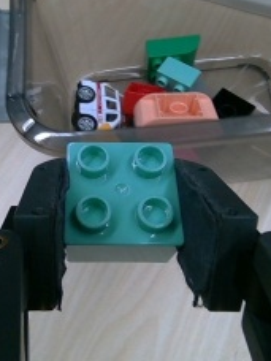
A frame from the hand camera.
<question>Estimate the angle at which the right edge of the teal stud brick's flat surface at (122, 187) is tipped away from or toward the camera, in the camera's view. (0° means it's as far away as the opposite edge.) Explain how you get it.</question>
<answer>Normal (right, down, forward): (0.13, -0.52, -0.84)
Result: Away by 6°.</answer>
